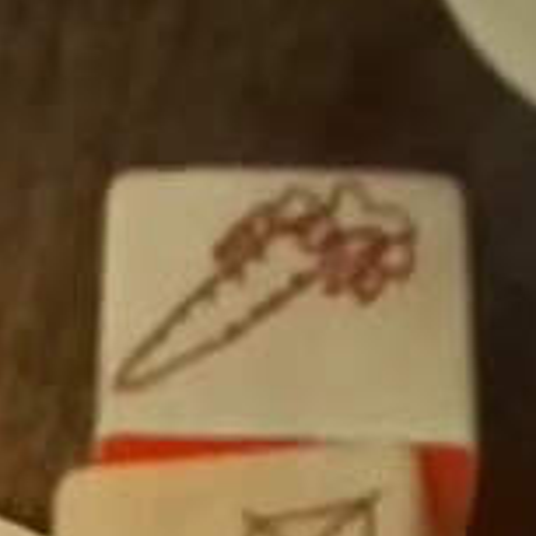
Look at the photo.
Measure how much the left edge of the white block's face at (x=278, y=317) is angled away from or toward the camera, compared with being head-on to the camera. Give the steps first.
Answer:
Normal (right, down, forward): x=0.04, y=-0.71, z=-0.70
Result: 4 degrees toward
